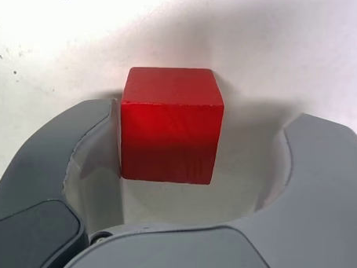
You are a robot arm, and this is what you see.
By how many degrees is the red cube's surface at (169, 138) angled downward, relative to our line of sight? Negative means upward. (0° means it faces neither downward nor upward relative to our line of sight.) 28
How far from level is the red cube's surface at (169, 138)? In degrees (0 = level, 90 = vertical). 5 degrees
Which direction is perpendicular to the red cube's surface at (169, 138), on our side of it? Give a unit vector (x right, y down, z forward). x=0.01, y=0.45, z=-0.89
